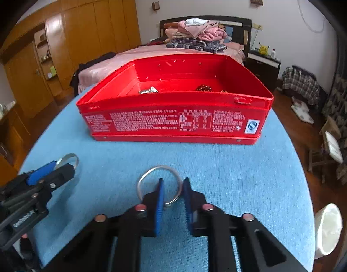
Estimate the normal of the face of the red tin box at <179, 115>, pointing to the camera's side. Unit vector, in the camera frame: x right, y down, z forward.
x=-0.12, y=0.69, z=-0.71
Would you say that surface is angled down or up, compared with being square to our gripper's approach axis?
down
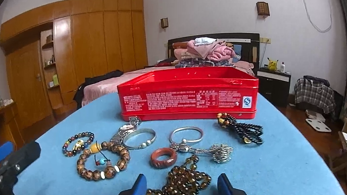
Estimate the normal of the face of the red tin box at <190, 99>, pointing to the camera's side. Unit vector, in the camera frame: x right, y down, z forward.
x=-0.16, y=0.27, z=-0.95
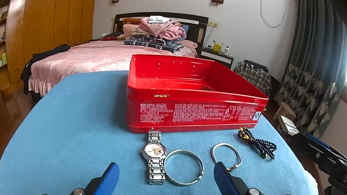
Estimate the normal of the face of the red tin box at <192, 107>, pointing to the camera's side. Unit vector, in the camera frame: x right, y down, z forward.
x=0.23, y=0.46, z=-0.86
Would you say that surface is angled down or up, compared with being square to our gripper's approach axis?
down
